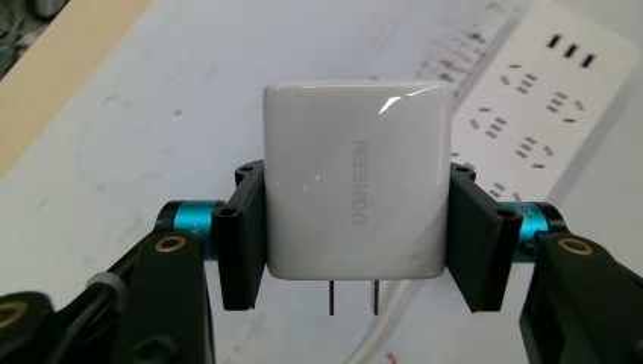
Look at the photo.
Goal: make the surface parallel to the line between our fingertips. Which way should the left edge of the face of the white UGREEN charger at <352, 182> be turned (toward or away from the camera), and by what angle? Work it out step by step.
Normal (right, down, forward): [-0.02, 0.13, -0.99]
Line between the fingertips: [1.00, 0.00, 0.00]
Result: Turn it 1° toward the camera

